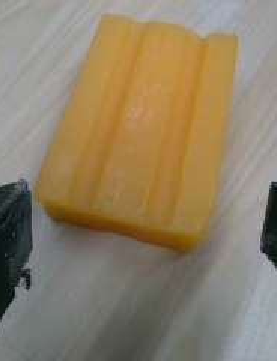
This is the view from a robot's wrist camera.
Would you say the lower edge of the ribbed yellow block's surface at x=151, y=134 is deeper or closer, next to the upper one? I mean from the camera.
closer
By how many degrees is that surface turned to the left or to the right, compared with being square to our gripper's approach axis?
2 degrees left
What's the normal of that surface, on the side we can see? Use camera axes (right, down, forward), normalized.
x=0.03, y=-0.40, z=-0.92
